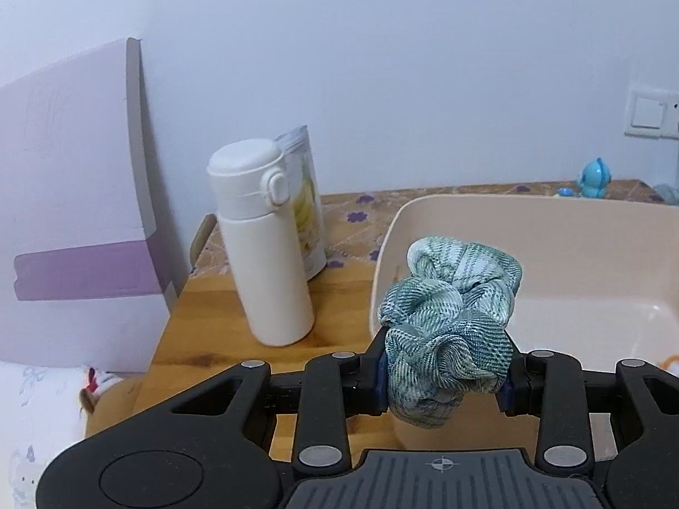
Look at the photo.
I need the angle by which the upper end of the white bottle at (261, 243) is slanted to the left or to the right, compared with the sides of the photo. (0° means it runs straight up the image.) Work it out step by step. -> Ends: upper (242, 140); lower (288, 344)
Result: 13 deg to the left
